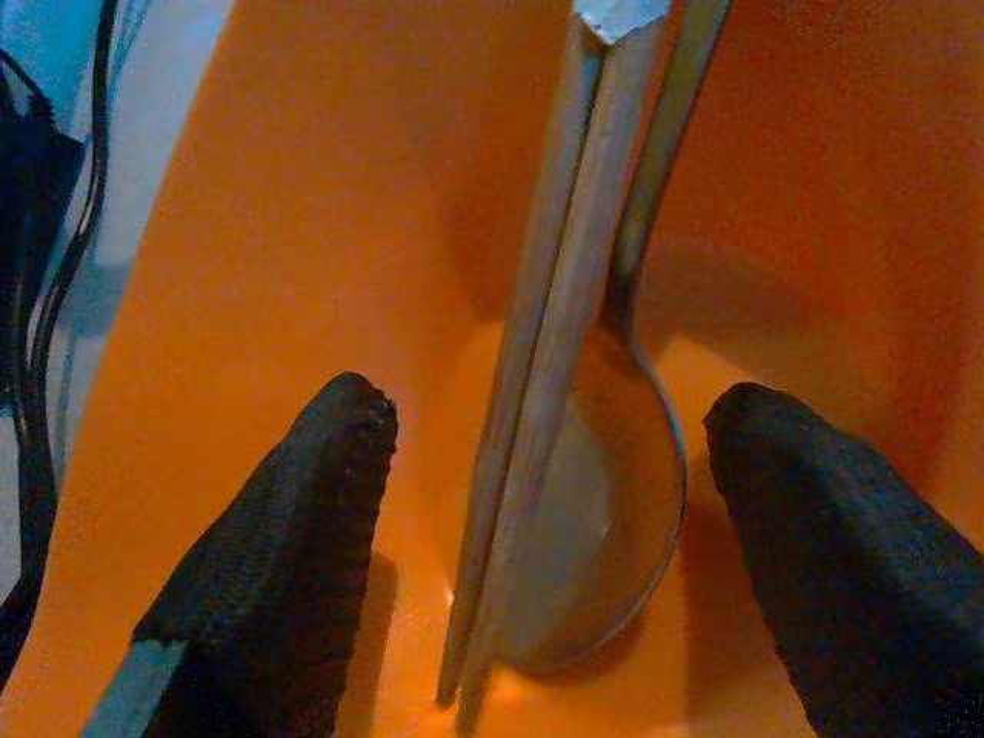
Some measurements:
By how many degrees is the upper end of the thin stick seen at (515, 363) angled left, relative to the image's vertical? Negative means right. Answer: -12
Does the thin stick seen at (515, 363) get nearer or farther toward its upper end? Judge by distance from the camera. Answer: nearer
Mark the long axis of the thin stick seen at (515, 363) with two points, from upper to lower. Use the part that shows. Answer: (590, 19) and (441, 703)
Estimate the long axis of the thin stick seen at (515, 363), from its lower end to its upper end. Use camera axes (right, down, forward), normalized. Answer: (0.18, -0.89, -0.43)
